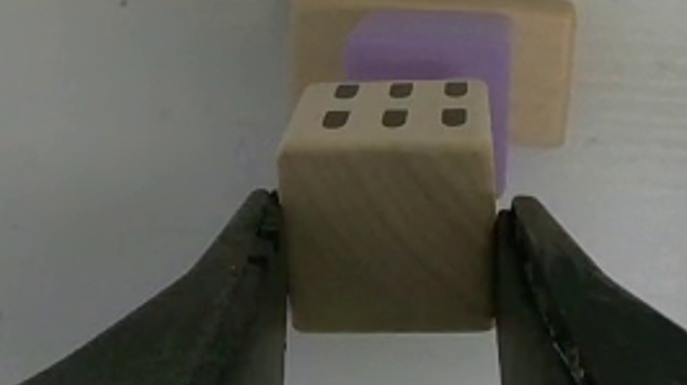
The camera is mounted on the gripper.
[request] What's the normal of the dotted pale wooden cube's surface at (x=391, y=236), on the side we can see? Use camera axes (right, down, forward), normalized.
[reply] x=-0.11, y=0.39, z=-0.91
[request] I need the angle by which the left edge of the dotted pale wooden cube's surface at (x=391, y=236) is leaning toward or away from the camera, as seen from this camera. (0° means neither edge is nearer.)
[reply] Away by 4 degrees.
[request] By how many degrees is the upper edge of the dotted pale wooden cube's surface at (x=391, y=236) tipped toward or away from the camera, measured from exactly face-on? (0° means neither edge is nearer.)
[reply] Toward by 26 degrees.
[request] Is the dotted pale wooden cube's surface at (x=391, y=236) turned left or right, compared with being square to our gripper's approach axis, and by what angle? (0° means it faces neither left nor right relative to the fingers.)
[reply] Left by 4 degrees.
